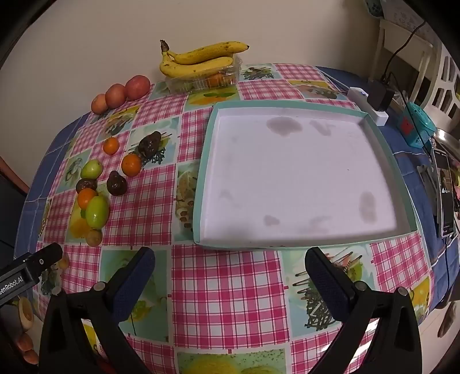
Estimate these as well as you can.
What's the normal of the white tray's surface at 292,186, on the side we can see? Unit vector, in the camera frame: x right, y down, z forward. (-0.12, -0.50, -0.86)
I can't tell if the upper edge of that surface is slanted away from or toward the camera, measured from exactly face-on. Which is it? away from the camera
